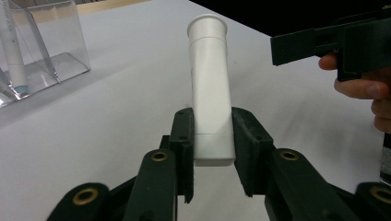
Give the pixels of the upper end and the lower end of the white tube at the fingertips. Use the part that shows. (206,14) and (214,165)
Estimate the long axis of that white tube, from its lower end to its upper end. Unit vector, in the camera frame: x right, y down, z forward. [-0.01, -0.90, 0.43]
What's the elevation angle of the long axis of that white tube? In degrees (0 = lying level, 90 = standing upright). 19°
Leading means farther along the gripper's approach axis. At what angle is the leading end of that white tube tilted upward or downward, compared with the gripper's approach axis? upward by 47°
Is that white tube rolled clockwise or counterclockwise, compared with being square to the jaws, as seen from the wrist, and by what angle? counterclockwise by 1°
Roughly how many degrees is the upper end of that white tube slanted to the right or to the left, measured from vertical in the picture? to the left by 3°
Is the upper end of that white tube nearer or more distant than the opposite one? more distant
